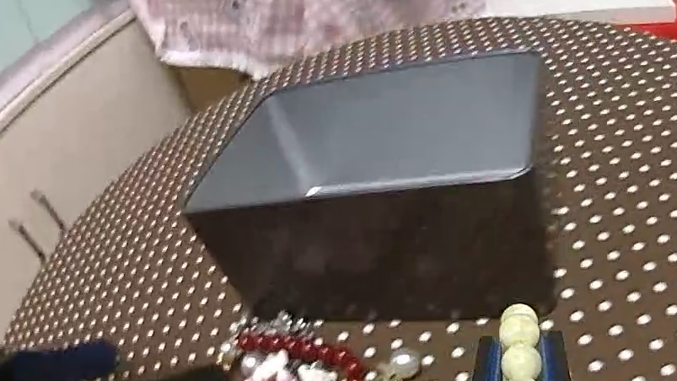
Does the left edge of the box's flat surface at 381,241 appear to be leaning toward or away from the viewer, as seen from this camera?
away from the viewer
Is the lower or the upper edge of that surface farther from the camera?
the lower edge
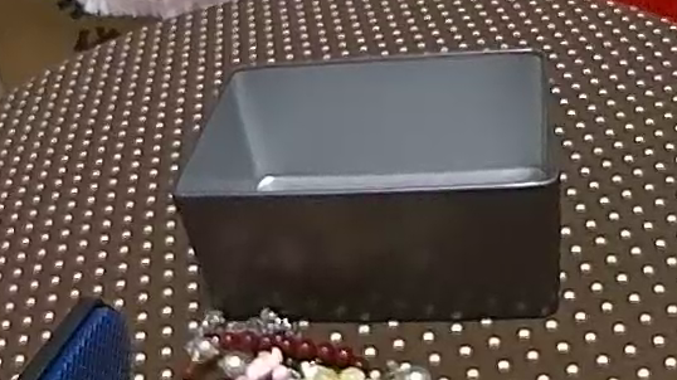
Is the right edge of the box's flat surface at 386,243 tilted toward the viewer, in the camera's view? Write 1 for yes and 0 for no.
1
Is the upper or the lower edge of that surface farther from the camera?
the lower edge
